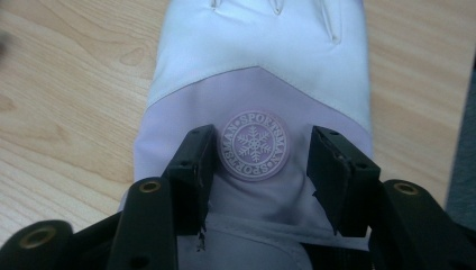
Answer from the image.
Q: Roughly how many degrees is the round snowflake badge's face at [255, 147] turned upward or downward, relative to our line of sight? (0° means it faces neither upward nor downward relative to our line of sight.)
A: 2 degrees up
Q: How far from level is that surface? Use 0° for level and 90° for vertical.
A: 16 degrees
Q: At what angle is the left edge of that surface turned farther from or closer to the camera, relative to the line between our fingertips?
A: 5 degrees farther
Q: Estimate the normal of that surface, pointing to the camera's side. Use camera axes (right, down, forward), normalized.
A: (-0.07, -0.09, -0.99)
